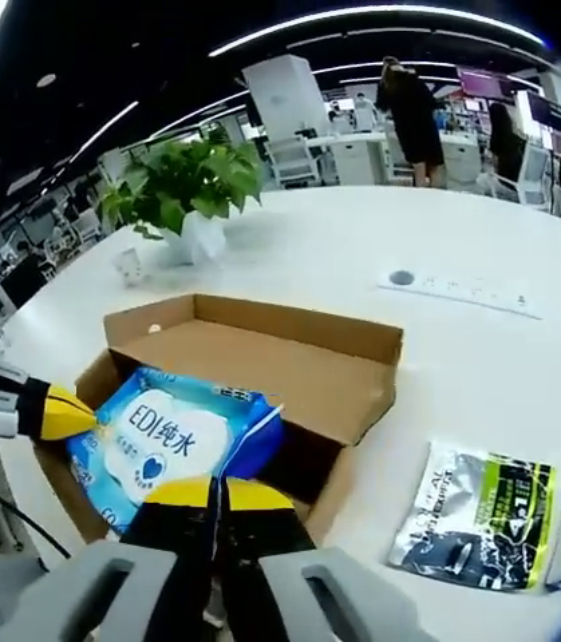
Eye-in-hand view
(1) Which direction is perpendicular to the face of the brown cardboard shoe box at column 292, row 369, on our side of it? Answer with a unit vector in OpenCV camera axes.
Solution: x=0.04, y=-0.97, z=-0.24
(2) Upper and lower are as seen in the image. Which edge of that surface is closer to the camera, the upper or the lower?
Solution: the lower edge
